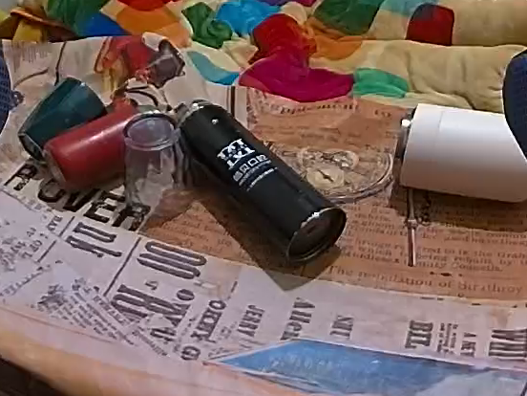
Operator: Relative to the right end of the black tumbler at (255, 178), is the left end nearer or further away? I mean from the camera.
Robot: Further away
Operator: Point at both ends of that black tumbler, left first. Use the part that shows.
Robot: (184, 106) and (329, 247)
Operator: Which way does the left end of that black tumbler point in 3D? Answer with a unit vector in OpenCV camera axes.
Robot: x=-0.59, y=-0.61, z=0.53
